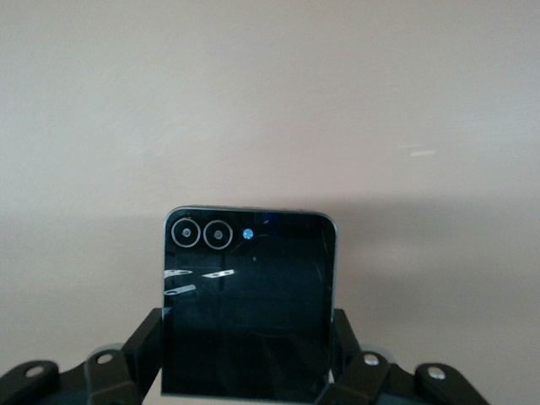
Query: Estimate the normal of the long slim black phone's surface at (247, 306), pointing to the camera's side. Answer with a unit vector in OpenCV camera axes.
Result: [-0.02, 0.03, -1.00]
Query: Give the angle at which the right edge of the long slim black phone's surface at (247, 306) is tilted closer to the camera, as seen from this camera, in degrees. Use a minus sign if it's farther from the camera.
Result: 5
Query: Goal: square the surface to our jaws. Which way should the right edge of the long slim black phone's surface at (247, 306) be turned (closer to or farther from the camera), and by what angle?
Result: Turn it 1° farther from the camera
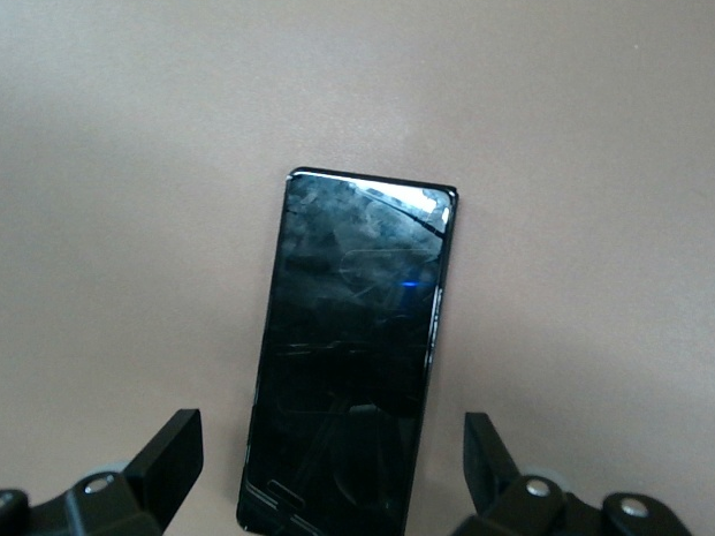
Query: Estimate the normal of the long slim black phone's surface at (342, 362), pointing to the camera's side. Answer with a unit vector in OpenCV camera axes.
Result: [-0.14, 0.02, -0.99]
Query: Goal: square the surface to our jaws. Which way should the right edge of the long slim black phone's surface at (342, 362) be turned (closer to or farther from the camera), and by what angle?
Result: Turn it 7° farther from the camera
